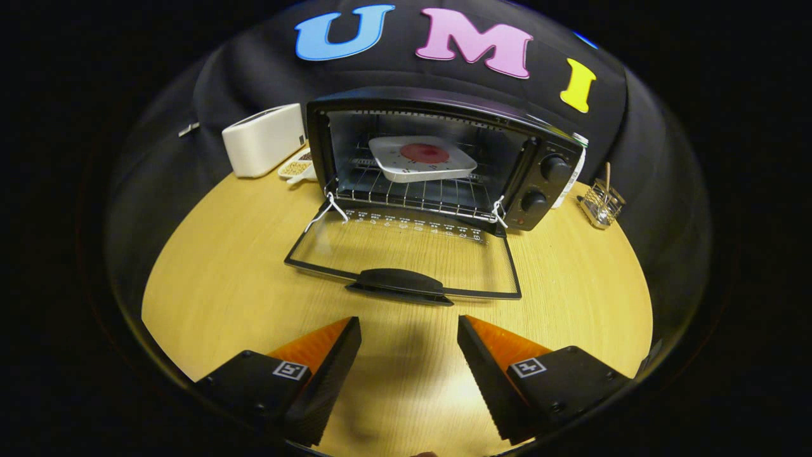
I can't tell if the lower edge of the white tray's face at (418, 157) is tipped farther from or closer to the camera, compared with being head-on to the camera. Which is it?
closer
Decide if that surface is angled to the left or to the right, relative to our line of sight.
right
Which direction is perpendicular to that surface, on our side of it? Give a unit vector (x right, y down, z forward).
(0.07, -0.63, -0.77)
